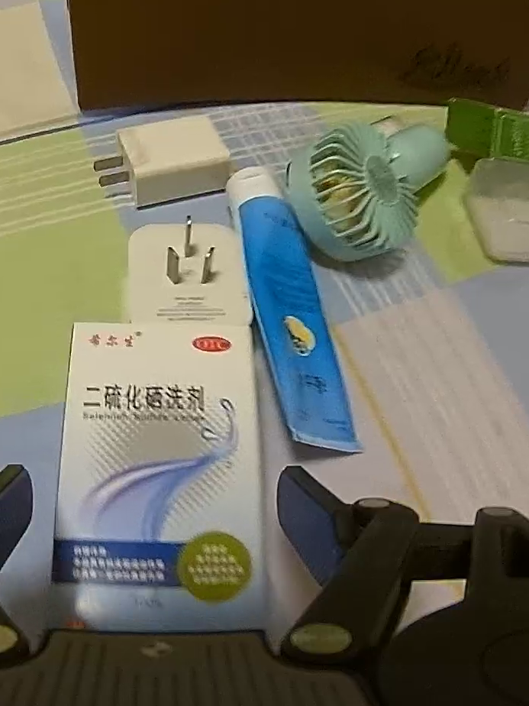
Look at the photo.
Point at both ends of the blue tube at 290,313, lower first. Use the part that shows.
328,459 and 247,168
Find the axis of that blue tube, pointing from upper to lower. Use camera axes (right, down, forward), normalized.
(0.22, 0.90, -0.38)
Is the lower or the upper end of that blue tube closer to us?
the lower end
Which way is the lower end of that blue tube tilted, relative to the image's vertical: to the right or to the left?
to the right
